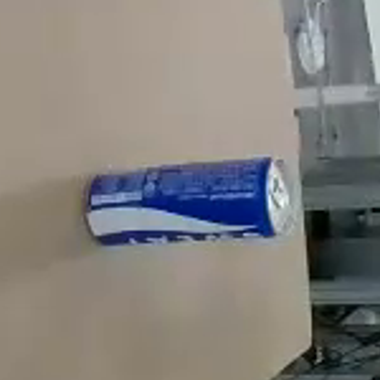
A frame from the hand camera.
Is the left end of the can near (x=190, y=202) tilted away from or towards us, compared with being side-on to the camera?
away from us
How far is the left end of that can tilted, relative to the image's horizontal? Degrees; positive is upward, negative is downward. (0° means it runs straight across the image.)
-6
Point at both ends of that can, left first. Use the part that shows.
(x=86, y=214) and (x=294, y=193)
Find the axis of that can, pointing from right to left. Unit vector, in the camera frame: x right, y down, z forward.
(-0.92, 0.10, 0.39)
